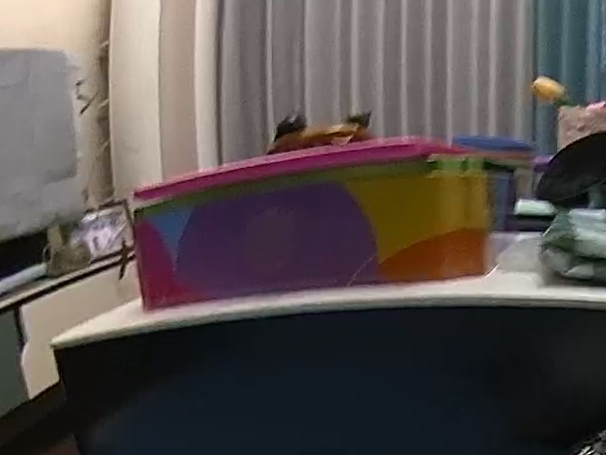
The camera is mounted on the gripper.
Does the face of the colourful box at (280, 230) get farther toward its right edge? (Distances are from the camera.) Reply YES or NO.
NO
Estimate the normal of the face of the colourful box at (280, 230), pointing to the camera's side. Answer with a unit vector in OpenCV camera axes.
(-0.41, 0.10, -0.91)
